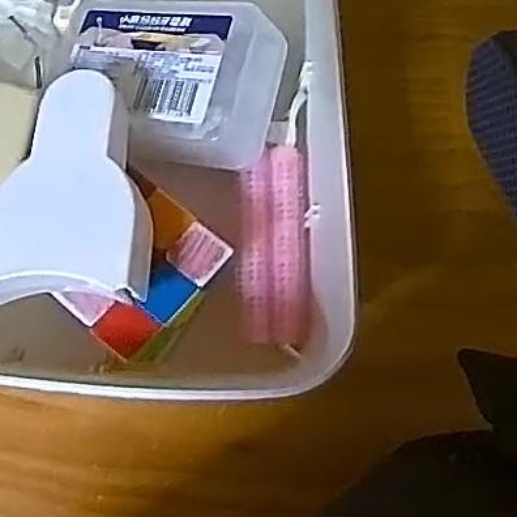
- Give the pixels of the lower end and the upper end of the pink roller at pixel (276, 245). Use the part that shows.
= (276, 349) and (275, 140)
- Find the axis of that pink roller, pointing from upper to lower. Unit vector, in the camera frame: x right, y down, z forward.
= [0.01, 1.00, -0.03]
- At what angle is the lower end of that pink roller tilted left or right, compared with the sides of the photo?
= 0 deg
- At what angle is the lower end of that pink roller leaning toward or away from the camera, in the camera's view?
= 3 deg toward
